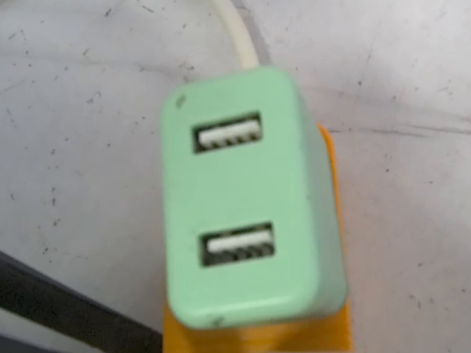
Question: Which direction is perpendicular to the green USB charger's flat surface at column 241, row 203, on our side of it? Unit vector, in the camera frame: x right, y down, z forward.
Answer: [-0.30, -0.29, -0.91]

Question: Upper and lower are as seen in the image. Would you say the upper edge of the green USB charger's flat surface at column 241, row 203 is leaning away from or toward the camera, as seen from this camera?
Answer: Away.

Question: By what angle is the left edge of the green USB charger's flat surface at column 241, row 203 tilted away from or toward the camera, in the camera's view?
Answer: Away by 17 degrees.

